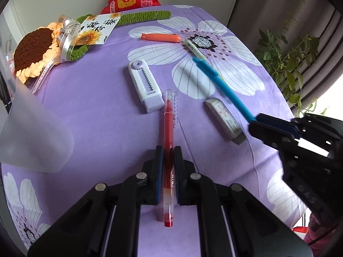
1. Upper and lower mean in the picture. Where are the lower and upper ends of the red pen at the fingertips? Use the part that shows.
[167, 226] and [169, 89]
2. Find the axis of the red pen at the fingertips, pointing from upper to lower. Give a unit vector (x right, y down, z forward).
x=-0.01, y=0.94, z=-0.34
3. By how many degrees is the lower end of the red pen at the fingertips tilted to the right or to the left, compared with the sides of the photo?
1° to the left
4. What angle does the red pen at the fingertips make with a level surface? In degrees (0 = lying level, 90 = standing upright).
1°
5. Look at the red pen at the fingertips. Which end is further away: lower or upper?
the upper end
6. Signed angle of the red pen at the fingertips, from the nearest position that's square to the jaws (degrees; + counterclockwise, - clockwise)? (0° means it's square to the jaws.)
-1
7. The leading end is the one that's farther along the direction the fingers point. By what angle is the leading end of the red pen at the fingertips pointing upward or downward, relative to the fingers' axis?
50° upward
